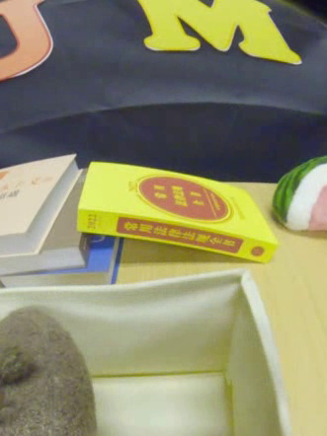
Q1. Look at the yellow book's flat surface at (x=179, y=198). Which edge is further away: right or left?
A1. right

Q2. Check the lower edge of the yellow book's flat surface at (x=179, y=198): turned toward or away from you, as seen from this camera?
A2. toward

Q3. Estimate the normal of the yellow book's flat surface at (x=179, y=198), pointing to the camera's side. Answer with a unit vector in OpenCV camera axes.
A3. x=0.24, y=-0.81, z=-0.54

